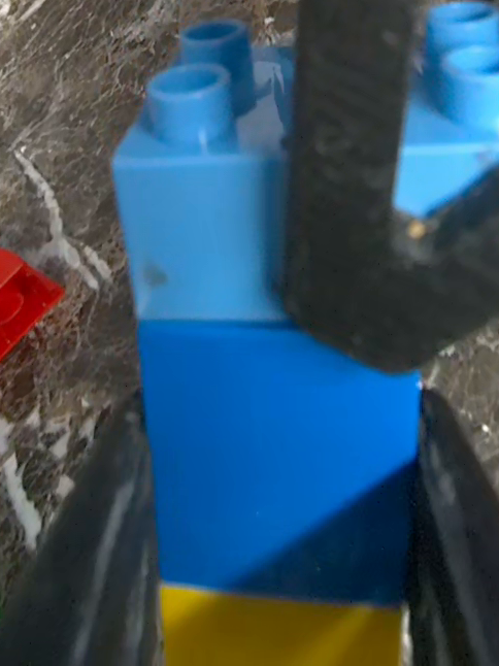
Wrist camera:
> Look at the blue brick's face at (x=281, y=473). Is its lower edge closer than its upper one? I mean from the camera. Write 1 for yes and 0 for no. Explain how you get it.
Normal (right, down, forward): x=-0.11, y=0.60, z=-0.79
Result: 0
